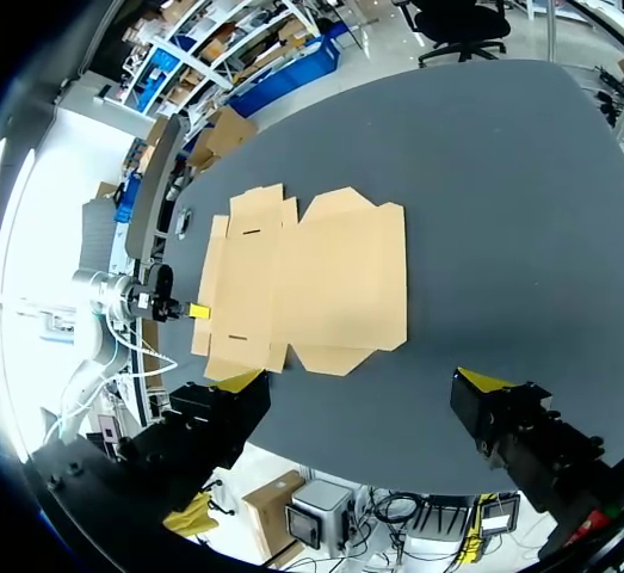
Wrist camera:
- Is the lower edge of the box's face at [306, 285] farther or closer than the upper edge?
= closer
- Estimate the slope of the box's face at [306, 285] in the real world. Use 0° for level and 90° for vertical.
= 1 deg
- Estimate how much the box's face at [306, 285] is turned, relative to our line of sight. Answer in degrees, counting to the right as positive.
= -37
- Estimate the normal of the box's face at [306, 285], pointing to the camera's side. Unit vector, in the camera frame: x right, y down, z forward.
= (-0.58, -0.14, -0.80)
